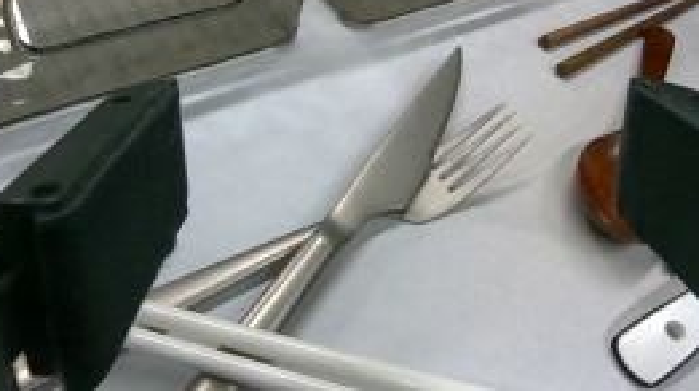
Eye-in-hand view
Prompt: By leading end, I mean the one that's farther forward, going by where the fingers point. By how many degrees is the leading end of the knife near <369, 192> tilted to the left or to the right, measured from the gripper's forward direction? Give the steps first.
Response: Ends: upper <475, 61>; lower <254, 333>
Axis, lower to upper (right, down, forward): [0.54, -0.63, 0.56]
Fingers: [0.01, -0.50, 0.87]
Result: To the right by 34 deg

